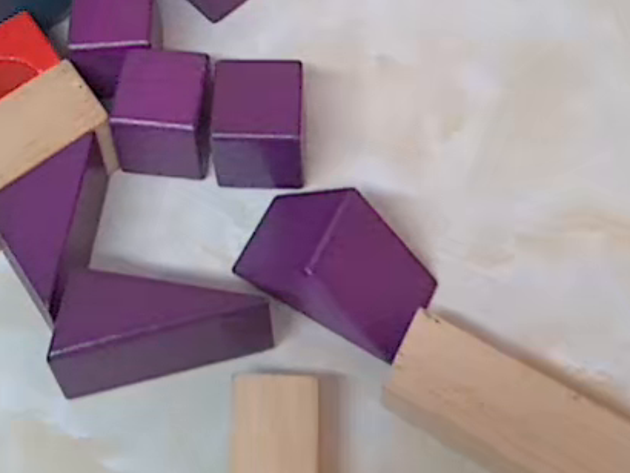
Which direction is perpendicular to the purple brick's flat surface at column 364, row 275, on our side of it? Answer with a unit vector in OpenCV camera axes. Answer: x=0.58, y=-0.07, z=-0.81
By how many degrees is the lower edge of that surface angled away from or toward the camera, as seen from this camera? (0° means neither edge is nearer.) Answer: 4° toward.
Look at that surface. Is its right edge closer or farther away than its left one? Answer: Farther away.
